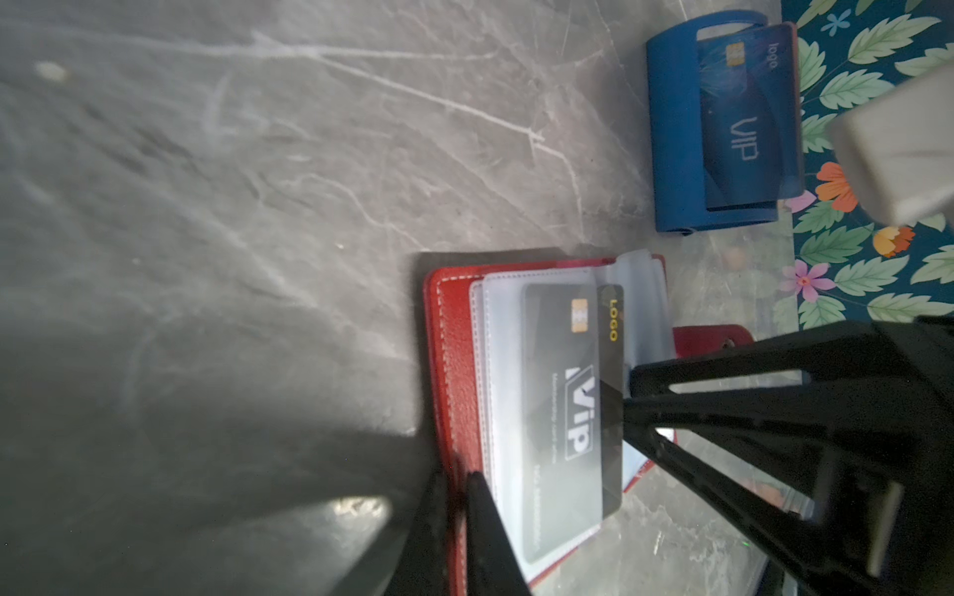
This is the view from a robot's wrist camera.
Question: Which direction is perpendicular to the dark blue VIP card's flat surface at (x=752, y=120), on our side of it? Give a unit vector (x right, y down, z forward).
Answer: (-0.16, 0.04, -0.99)

